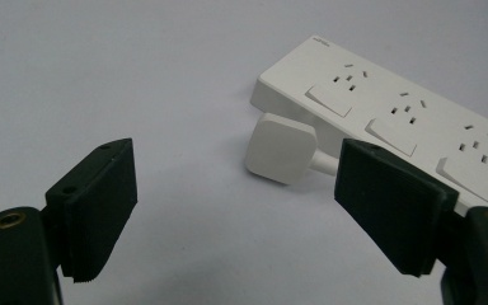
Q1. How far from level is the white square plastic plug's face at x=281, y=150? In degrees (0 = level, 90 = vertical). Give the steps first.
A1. Normal (right, down, forward): [-0.17, 0.39, -0.90]
Up: [0.17, -0.58, -0.80]
Result: 62°

